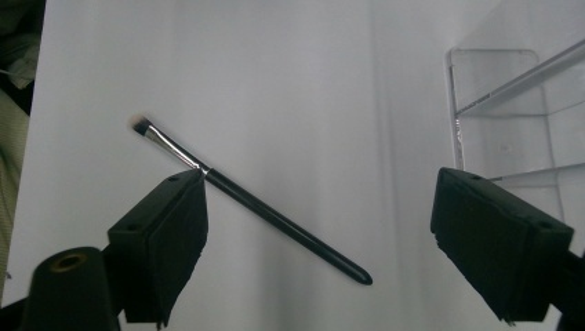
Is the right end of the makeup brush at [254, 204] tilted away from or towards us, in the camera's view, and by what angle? 7° towards us
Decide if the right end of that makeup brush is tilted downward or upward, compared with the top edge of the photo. downward
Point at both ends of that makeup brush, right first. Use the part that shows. [371, 283] and [135, 122]
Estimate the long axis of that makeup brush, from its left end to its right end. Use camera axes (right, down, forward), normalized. [0.83, 0.55, -0.07]
